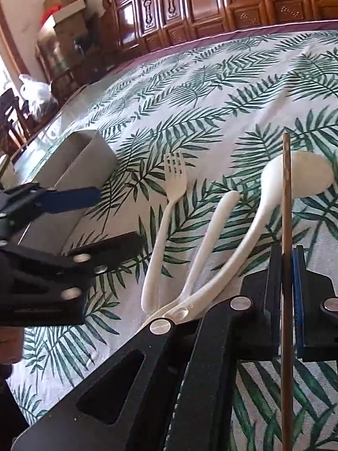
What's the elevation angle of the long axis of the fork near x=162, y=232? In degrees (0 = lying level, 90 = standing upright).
4 degrees

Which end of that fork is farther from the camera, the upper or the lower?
the upper end

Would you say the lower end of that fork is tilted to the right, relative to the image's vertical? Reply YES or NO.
NO

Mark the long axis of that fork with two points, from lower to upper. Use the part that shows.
x=147, y=313 and x=185, y=152

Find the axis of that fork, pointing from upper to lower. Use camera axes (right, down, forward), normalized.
x=-0.20, y=0.79, z=-0.58

